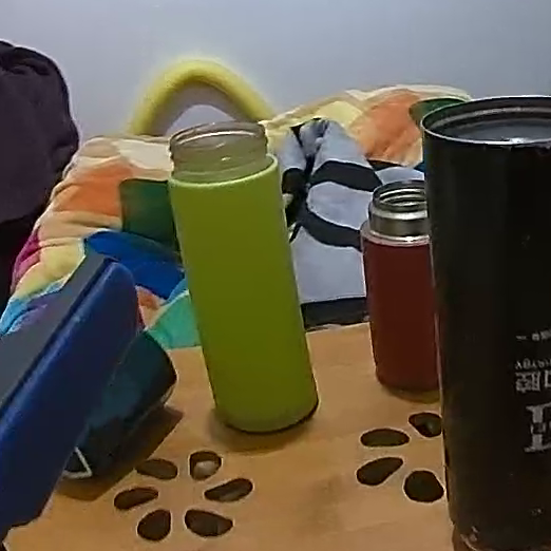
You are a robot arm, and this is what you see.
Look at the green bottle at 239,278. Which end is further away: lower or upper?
lower
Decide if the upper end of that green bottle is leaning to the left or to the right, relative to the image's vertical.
left
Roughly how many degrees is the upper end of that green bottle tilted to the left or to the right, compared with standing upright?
0 degrees
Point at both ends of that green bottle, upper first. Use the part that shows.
216,123 and 270,431
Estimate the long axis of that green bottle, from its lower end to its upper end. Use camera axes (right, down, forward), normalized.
[-0.13, -0.90, -0.42]
